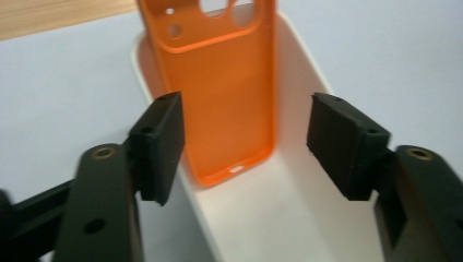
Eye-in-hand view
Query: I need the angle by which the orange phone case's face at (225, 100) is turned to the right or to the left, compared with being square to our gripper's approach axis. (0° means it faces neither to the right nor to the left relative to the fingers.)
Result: 26 degrees right
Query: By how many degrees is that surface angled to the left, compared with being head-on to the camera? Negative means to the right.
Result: -26
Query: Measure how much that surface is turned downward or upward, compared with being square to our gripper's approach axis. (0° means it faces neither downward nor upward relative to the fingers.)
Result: 18 degrees down
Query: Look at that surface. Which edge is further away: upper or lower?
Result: Lower
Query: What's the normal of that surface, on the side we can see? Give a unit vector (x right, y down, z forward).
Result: (0.42, 0.53, -0.74)
